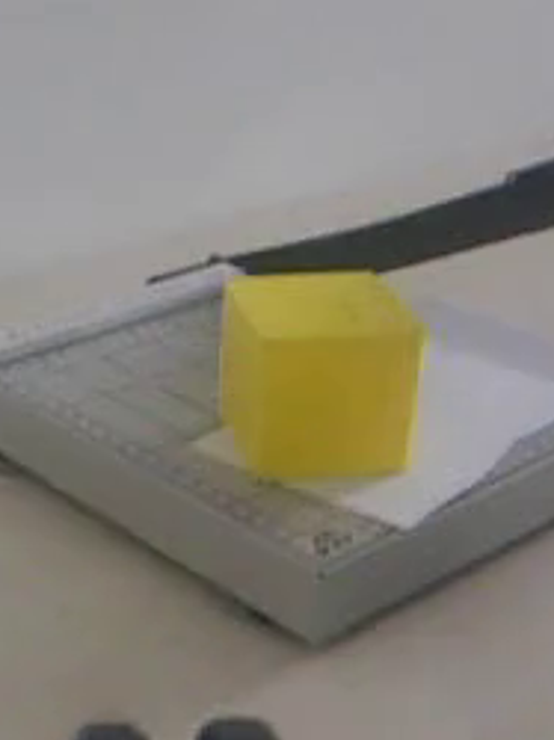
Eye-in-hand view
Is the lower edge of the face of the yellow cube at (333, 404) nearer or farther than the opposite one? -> Farther
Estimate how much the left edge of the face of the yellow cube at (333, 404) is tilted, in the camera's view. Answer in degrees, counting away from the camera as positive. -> -17
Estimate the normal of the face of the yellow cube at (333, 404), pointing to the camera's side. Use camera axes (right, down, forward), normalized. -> x=0.23, y=0.41, z=-0.88
